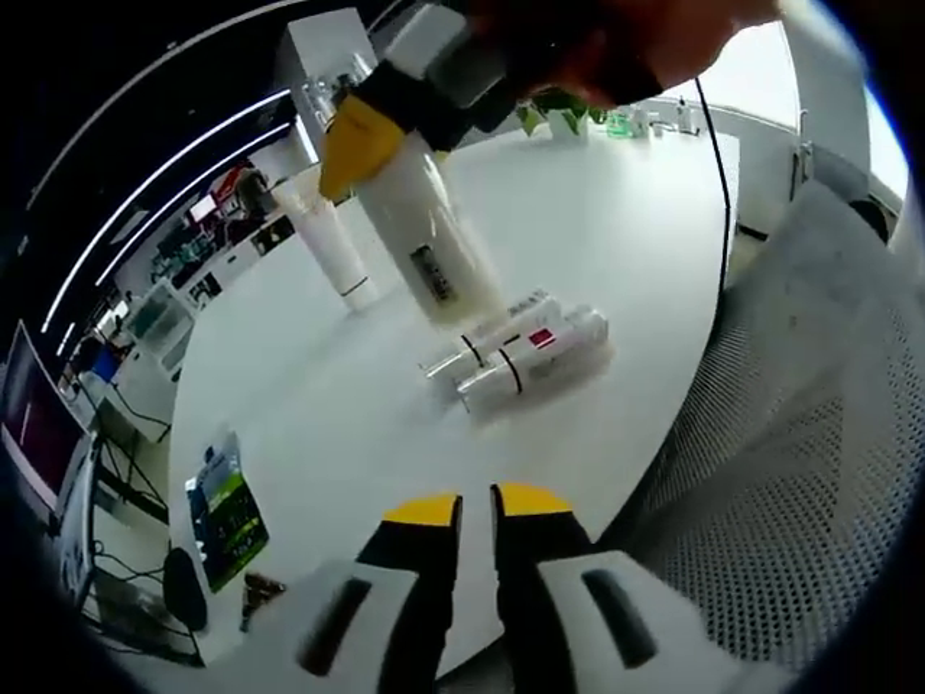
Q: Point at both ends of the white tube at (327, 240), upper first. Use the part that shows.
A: (291, 177) and (366, 303)
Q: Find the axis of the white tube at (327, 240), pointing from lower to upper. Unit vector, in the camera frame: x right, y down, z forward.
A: (-0.33, -0.67, -0.67)
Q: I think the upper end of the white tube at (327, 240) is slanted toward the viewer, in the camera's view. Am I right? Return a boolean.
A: true
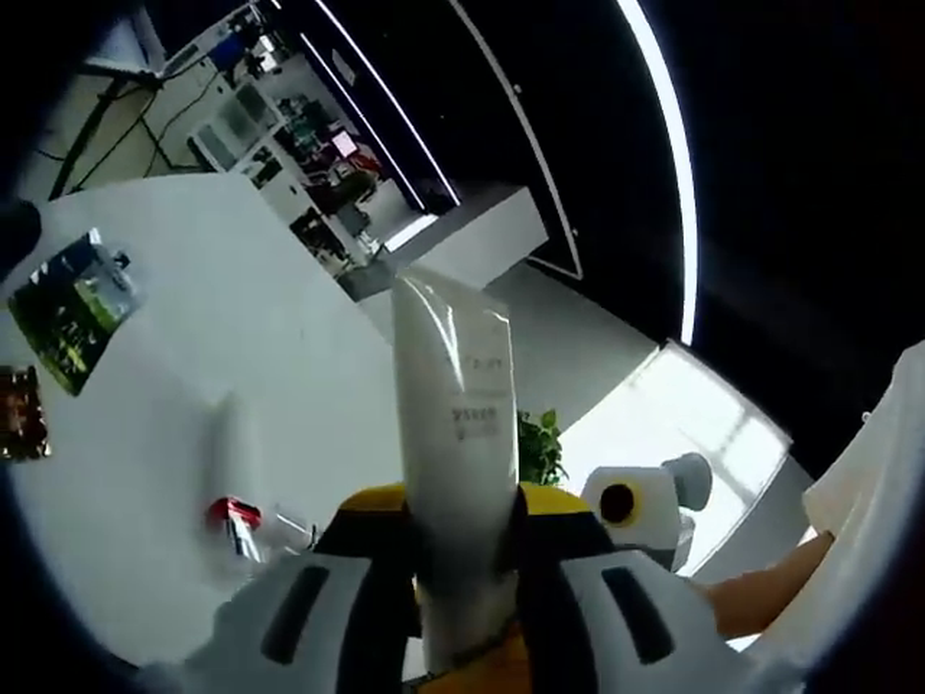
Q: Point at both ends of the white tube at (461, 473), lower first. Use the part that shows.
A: (471, 670) and (455, 267)
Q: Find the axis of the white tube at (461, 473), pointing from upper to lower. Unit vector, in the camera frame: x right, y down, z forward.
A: (0.03, 0.99, -0.14)
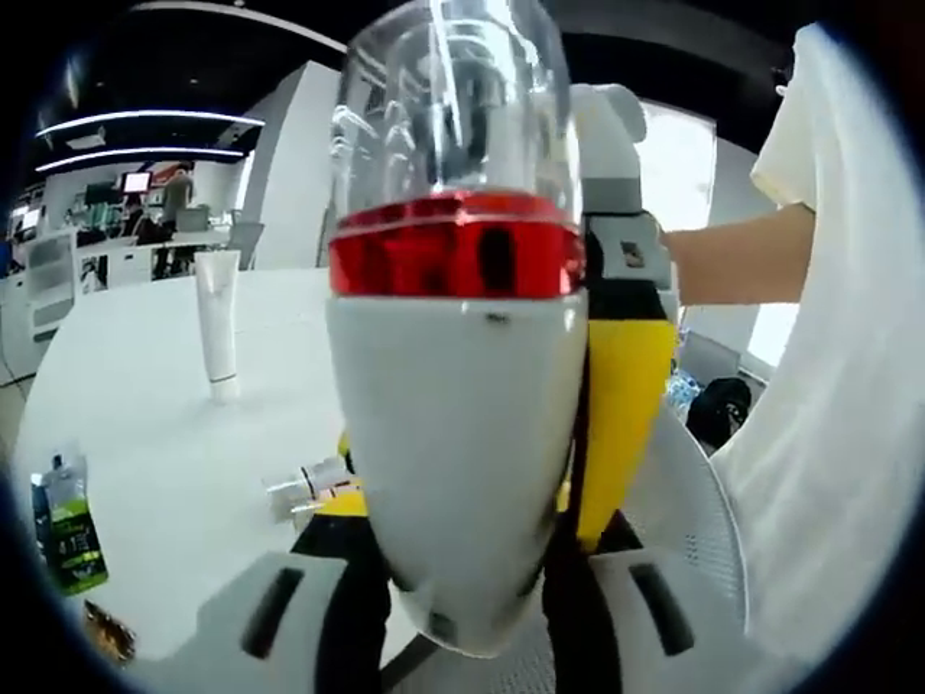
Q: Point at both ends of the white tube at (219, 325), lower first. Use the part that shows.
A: (224, 402) and (224, 249)
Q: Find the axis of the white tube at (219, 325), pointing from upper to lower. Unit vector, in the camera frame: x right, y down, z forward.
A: (-0.23, 0.93, 0.28)
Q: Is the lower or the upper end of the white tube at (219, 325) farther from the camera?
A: the lower end
